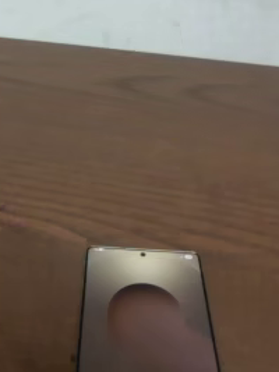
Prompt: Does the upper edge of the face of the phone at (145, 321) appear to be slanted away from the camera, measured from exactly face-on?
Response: yes

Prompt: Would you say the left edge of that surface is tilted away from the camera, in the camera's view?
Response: no

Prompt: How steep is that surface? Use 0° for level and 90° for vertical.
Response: 0°

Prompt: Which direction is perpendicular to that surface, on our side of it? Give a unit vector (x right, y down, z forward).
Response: x=0.12, y=-0.76, z=-0.64

